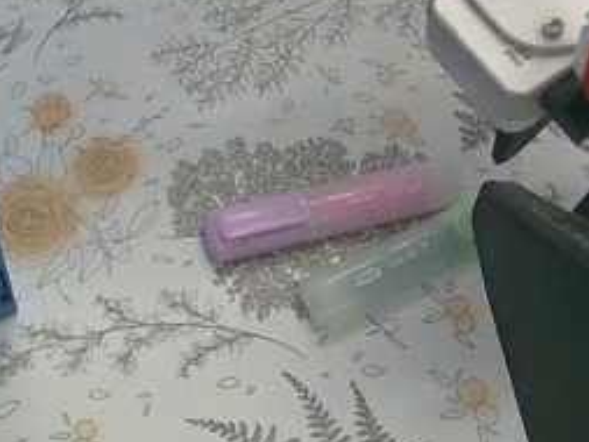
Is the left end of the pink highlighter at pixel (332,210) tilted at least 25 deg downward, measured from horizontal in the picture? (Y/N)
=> N
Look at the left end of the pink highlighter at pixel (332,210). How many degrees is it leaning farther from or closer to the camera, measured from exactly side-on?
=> 22 deg closer to the camera
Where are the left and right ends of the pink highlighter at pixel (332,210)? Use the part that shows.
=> (203,240) and (463,179)
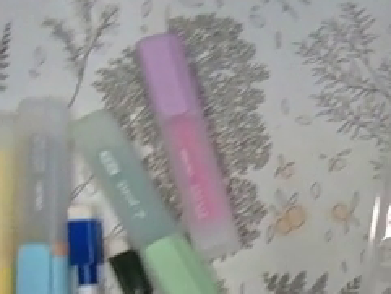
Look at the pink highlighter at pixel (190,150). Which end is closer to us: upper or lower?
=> the lower end
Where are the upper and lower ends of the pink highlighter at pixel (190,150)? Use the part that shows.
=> (157,35) and (221,256)
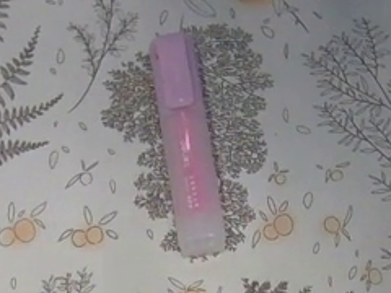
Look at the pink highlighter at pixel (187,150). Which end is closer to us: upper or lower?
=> the lower end
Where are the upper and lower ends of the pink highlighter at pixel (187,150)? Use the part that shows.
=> (169,34) and (204,255)
